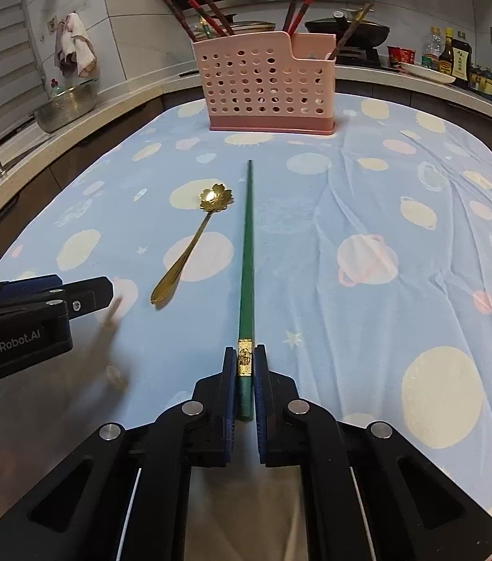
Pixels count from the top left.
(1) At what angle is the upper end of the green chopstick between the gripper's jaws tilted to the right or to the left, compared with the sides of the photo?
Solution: 1° to the right
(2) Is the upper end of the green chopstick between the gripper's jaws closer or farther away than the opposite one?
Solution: Farther away
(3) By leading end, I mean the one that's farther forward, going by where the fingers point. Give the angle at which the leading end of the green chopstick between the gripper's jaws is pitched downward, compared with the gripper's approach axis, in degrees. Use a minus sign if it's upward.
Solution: -36
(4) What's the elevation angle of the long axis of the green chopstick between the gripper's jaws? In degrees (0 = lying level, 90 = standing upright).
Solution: 2°
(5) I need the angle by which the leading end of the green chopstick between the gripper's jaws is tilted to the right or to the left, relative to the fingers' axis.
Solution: 1° to the right
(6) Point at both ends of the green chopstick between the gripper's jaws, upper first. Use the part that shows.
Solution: (250, 160) and (244, 421)
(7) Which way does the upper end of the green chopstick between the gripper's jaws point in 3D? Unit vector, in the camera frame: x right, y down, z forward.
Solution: x=0.02, y=-0.75, z=0.66
